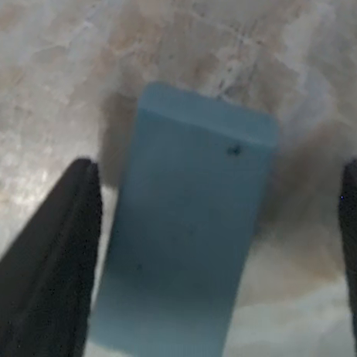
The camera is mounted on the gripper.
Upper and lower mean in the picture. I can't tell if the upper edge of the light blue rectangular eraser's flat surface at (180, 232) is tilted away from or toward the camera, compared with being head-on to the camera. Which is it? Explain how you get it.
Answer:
Normal (right, down, forward): (-0.15, 0.50, -0.85)
Result: Toward.
